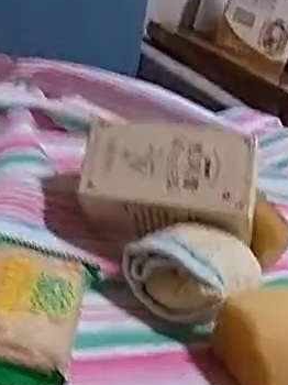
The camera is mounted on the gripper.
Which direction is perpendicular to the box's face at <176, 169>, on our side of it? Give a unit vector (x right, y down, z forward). (-0.09, -0.44, -0.89)
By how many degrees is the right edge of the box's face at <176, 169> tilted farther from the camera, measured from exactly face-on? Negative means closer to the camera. -3
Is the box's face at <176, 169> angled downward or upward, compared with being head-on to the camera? up
